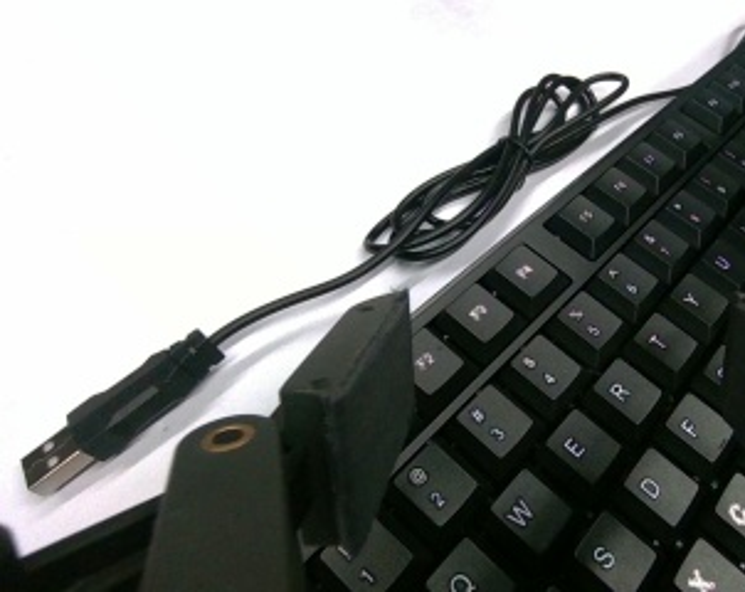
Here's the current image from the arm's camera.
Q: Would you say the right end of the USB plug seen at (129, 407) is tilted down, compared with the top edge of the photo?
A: no
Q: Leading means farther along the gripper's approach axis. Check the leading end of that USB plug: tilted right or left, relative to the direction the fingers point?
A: right
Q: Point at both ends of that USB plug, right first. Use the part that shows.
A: (212, 342) and (26, 486)
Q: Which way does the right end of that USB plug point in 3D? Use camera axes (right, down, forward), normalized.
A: (0.73, -0.64, 0.24)
